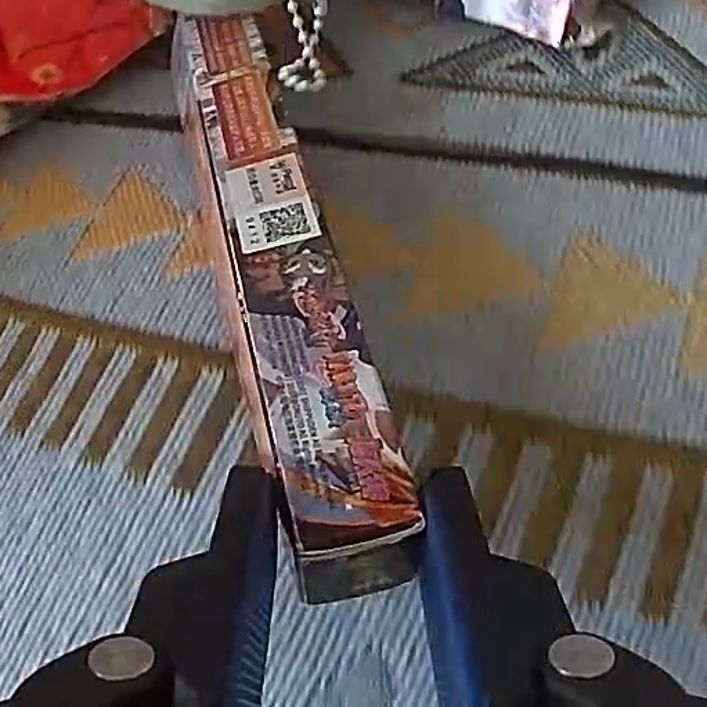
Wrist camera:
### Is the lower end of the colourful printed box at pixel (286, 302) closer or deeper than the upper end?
closer

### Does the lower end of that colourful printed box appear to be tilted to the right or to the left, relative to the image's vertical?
right

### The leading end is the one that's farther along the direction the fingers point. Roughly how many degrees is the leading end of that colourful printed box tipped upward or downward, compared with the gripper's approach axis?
36° up

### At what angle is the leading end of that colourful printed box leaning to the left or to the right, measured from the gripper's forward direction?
18° left

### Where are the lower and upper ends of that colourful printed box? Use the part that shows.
(371, 591) and (206, 12)

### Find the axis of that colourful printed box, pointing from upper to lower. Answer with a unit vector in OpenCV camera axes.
(0.27, 0.81, -0.53)

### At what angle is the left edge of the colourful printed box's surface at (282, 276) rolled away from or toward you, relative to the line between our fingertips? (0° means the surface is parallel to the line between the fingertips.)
7° away

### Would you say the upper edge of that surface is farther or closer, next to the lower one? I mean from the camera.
farther

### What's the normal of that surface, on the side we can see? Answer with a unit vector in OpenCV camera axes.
(-0.11, -0.51, -0.85)

